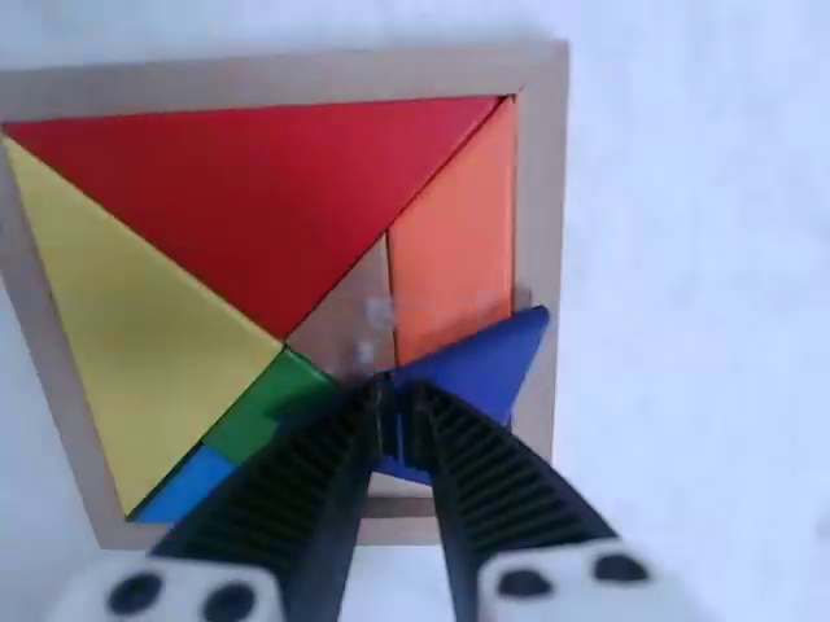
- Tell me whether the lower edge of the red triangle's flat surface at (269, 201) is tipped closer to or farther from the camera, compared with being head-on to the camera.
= farther
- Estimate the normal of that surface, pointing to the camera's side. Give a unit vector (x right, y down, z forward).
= x=-0.04, y=0.40, z=-0.91
